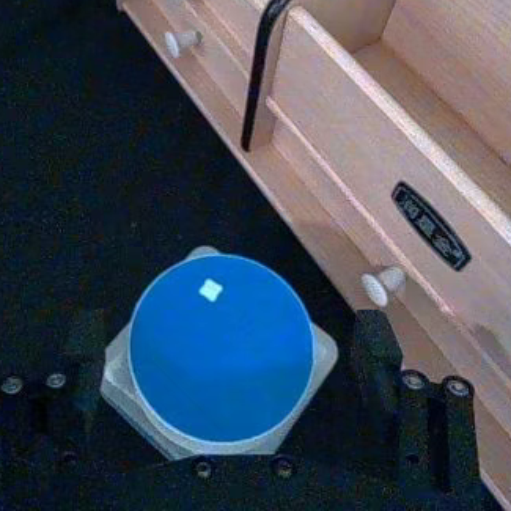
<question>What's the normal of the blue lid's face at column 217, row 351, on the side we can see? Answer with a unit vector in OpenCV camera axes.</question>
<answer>[0.10, -0.38, -0.92]</answer>
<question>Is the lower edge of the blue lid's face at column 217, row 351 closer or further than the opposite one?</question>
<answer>Closer.</answer>
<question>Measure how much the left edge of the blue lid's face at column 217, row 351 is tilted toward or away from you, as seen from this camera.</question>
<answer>3° toward me.</answer>
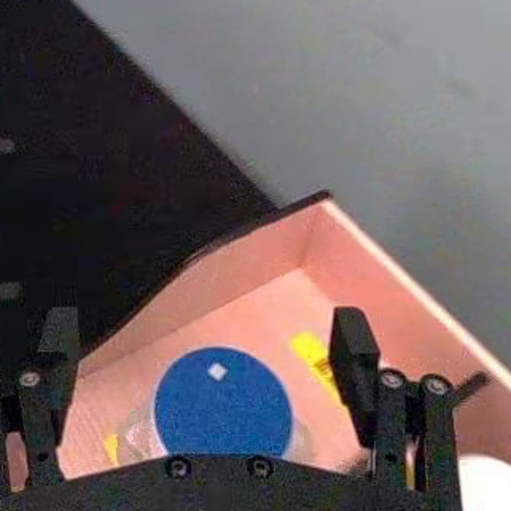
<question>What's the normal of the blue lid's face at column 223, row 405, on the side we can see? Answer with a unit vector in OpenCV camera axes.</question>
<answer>[0.14, -0.61, -0.78]</answer>
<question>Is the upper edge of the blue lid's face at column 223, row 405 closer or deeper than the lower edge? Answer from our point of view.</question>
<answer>Deeper.</answer>
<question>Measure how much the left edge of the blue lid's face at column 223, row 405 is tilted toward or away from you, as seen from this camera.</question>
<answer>7° toward me.</answer>
